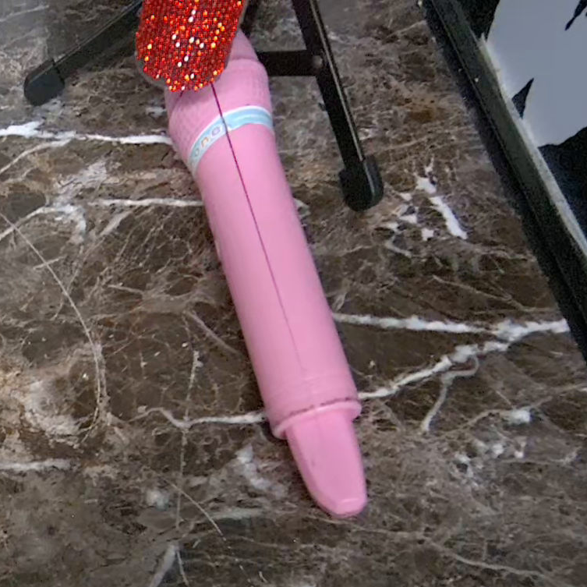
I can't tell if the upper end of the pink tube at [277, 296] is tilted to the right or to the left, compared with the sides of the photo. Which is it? left
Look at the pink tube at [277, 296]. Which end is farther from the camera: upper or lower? upper
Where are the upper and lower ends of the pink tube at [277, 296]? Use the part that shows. [207, 56] and [342, 517]
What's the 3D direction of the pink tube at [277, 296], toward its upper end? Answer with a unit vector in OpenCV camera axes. [-0.31, -0.85, 0.43]
